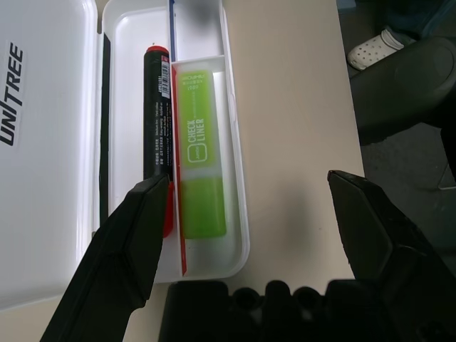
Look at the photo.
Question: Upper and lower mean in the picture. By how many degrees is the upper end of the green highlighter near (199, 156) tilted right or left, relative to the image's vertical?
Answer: 4° left

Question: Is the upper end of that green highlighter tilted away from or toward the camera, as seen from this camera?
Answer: away from the camera

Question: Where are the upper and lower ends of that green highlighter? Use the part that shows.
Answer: (193, 71) and (205, 237)

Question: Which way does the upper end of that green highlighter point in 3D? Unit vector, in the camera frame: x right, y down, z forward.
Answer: [-0.09, -0.97, 0.22]

